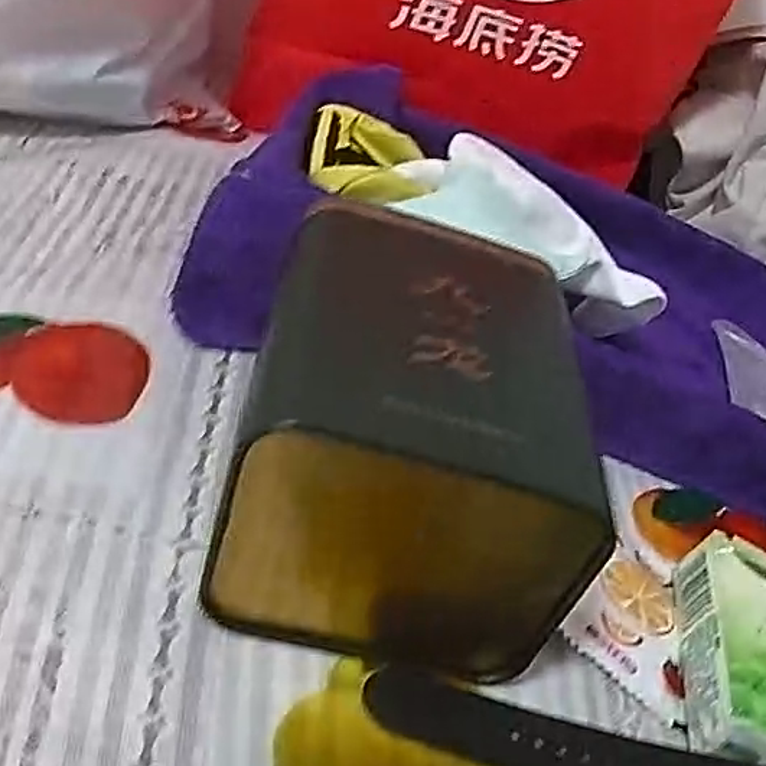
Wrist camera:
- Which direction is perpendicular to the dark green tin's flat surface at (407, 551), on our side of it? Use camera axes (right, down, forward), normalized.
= (-0.02, 0.54, -0.84)
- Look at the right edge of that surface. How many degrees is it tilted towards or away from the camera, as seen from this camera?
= 0°
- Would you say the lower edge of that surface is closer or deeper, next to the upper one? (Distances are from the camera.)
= deeper
